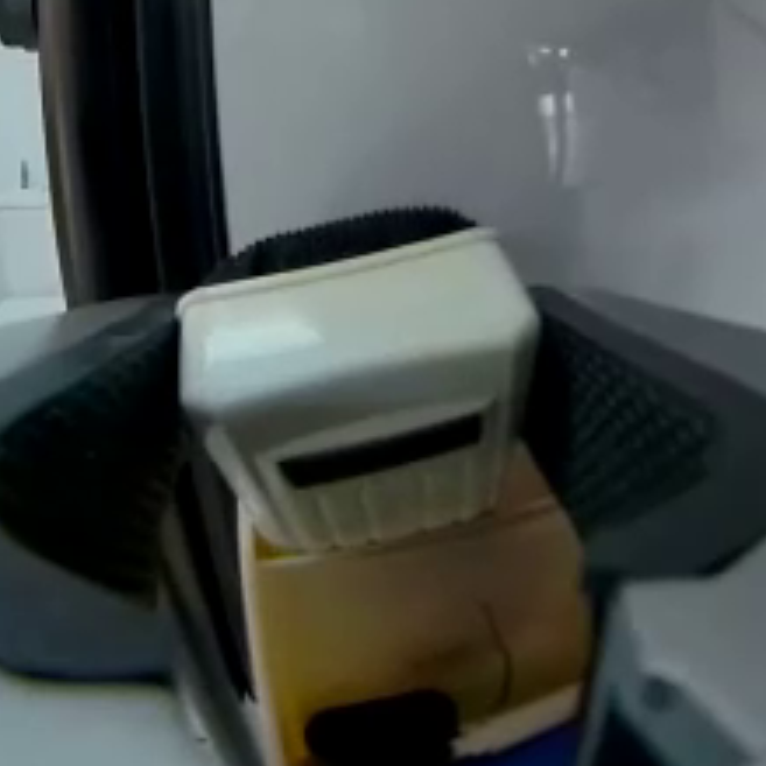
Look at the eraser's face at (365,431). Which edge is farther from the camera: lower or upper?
lower
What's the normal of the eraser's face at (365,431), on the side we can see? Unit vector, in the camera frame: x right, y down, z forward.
(0.20, 0.76, -0.61)
